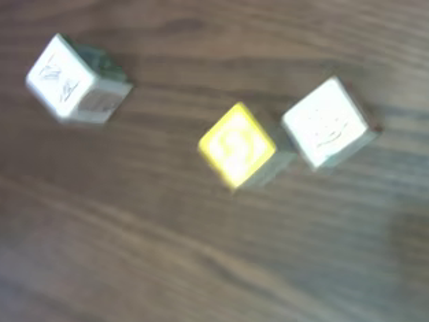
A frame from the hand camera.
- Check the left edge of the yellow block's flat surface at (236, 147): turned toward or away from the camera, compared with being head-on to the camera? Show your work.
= Normal (right, down, forward): x=-0.53, y=0.00, z=-0.85
Result: Away from the camera
